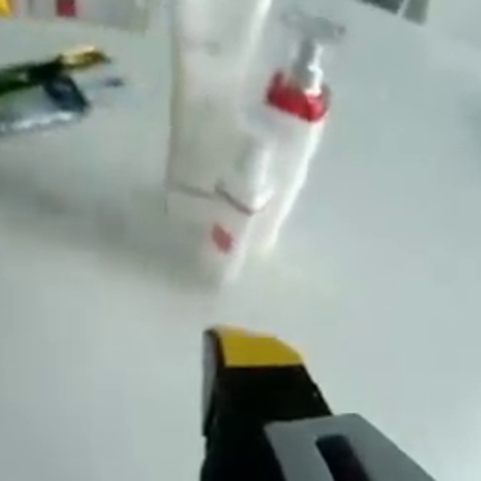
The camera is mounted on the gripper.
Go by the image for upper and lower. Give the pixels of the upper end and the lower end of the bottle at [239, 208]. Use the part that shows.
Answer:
[259, 135] and [213, 280]
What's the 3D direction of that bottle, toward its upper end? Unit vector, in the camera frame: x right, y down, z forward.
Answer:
x=0.26, y=-0.71, z=-0.65
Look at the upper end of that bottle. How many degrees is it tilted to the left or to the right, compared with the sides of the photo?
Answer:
right by 18 degrees
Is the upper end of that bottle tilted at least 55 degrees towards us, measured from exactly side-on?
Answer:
no
